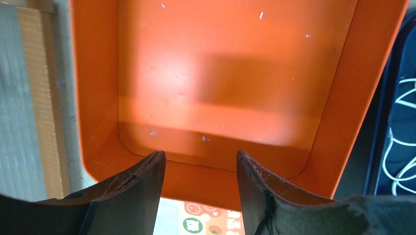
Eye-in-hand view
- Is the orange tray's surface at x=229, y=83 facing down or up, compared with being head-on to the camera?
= down
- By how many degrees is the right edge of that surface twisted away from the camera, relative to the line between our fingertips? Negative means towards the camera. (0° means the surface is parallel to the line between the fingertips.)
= -7
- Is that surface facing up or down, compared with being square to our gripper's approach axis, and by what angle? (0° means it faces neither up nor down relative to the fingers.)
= 29° up
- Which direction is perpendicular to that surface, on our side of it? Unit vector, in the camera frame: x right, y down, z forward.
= (-0.13, 0.30, -0.94)
